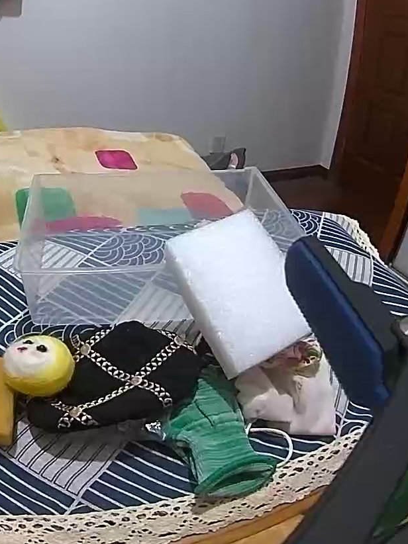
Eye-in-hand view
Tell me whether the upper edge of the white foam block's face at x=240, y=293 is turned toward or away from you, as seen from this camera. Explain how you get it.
Normal (right, down, forward): [0.17, -0.43, -0.89]
Result: away
